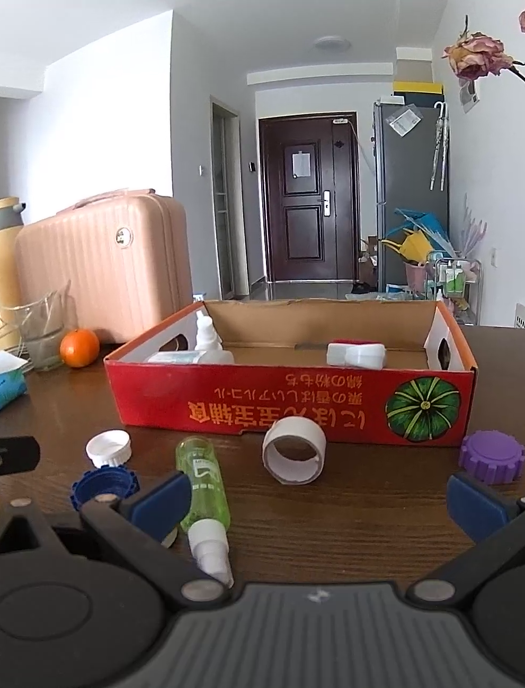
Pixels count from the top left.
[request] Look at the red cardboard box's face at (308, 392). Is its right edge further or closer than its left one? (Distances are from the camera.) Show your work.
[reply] Normal (right, down, forward): (-0.28, 0.39, -0.87)
Result: Closer
